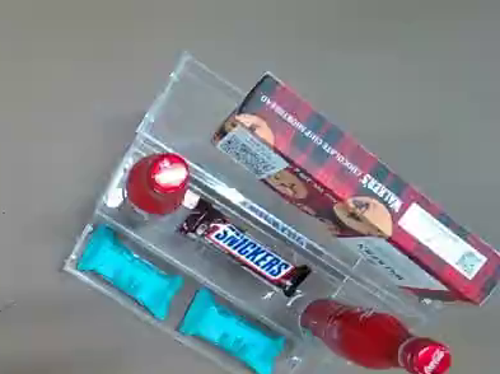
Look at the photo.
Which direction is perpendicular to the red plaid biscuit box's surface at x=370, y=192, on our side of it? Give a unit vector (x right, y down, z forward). [0.29, -0.11, -0.95]
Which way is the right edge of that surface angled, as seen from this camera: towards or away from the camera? away from the camera
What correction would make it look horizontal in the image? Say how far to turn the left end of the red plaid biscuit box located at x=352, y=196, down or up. turn it down by 38°
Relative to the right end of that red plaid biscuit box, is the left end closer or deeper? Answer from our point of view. closer
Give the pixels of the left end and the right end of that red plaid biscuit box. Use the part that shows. x=235, y=104 and x=484, y=300
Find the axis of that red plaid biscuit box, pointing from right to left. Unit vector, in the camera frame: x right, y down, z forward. [-0.77, -0.62, -0.15]
